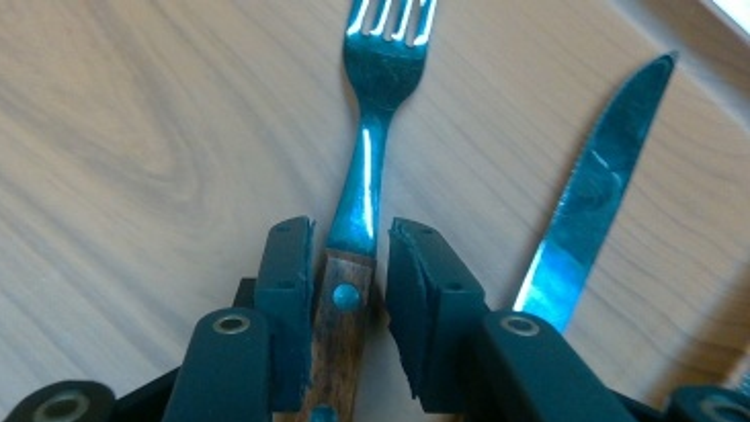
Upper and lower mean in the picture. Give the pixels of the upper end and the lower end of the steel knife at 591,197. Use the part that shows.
655,52 and 536,320
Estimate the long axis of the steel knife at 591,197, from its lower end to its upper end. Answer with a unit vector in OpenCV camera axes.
[0.47, -0.80, 0.37]
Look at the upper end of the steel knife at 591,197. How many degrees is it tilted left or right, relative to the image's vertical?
Right by 24°.
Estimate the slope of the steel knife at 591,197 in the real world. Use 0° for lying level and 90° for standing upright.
1°.
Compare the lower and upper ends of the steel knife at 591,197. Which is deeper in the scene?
Upper.
